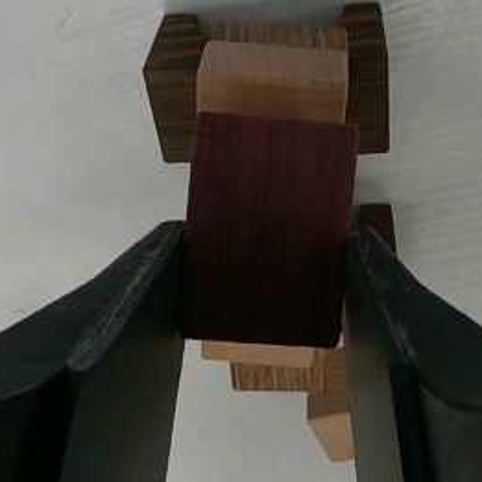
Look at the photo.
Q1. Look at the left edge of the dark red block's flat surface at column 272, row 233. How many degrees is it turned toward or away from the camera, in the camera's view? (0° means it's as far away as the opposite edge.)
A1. 0 degrees

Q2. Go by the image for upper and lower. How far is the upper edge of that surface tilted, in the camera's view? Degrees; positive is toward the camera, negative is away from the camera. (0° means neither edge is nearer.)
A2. 1

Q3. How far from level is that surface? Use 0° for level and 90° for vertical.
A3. 41 degrees

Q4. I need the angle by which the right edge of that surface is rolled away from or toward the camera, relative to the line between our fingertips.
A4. 2 degrees away

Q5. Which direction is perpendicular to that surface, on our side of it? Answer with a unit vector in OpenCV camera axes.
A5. (-0.04, 0.04, -1.00)

